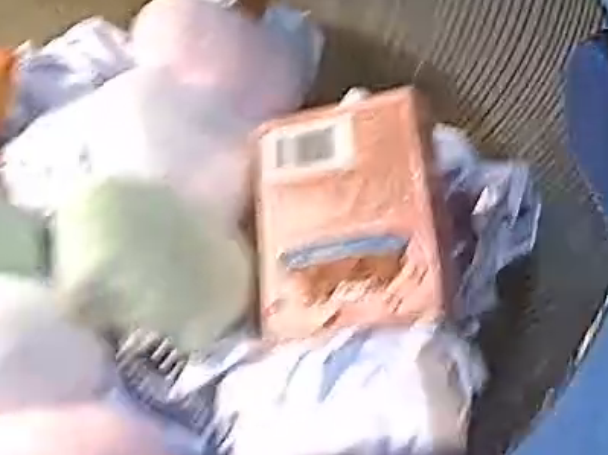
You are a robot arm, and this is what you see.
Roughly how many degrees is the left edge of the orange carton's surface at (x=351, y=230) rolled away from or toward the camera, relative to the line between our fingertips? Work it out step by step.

Normal (right, down, forward): x=-0.35, y=-0.24, z=-0.90
Line between the fingertips: x=1.00, y=-0.02, z=0.09
Result: 25° away

